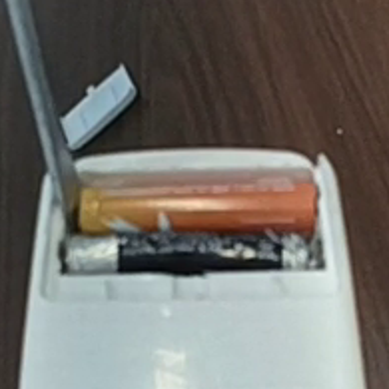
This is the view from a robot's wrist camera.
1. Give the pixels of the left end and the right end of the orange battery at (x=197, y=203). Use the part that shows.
(x=78, y=206) and (x=316, y=201)
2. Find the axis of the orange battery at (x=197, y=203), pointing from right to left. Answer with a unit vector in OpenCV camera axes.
x=-1.00, y=0.02, z=0.01
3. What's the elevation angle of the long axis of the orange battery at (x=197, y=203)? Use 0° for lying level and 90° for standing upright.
33 deg.
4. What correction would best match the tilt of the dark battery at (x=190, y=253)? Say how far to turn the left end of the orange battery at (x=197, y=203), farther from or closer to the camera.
Turn it farther from the camera by 1 deg.
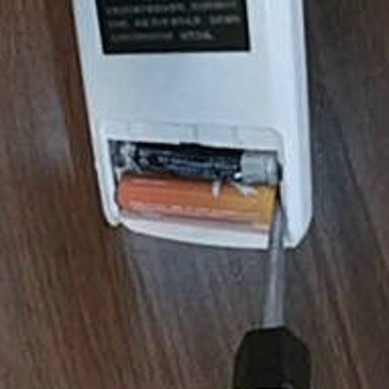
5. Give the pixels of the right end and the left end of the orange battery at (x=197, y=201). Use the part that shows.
(x=275, y=208) and (x=118, y=193)
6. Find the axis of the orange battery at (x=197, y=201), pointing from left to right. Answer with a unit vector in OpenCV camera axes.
x=0.92, y=0.08, z=-0.38
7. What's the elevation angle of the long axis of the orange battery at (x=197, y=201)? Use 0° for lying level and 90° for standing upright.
34 deg.
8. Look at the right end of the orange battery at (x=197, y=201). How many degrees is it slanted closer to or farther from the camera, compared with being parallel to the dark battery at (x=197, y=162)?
Farther by 1 deg.
